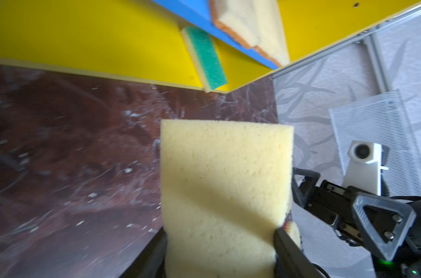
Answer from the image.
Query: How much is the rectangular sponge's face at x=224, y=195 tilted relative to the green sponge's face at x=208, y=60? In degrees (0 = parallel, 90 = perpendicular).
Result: 49 degrees.
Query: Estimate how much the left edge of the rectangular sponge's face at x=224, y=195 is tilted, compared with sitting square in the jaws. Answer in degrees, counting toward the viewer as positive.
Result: 2
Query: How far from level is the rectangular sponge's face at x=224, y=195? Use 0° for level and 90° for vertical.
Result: 51 degrees.
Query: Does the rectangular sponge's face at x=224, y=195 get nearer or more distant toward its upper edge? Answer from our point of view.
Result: Nearer.
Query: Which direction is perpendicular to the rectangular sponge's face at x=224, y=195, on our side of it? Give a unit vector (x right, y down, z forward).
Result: [-0.02, 0.08, -1.00]
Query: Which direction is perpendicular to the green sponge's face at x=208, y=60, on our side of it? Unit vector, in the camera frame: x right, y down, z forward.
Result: [0.71, -0.14, -0.69]
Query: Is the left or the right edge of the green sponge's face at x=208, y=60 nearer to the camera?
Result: The left edge.
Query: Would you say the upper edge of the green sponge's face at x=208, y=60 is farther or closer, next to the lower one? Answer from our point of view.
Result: Farther.
